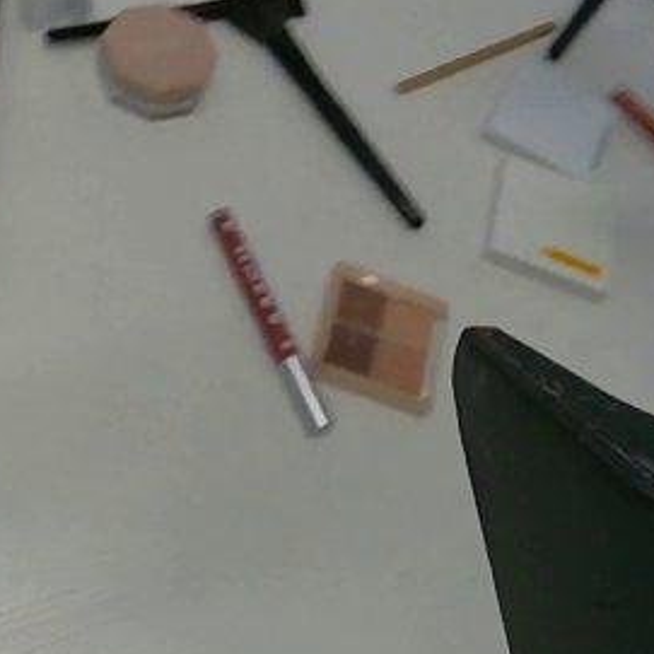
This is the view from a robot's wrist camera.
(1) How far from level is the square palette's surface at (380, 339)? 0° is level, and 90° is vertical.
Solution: 1°
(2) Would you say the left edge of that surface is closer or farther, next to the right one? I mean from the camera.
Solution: closer
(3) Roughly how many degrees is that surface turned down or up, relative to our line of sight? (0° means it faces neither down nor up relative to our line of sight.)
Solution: 25° up
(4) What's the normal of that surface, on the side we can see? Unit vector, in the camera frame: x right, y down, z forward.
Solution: x=0.32, y=-0.41, z=-0.86
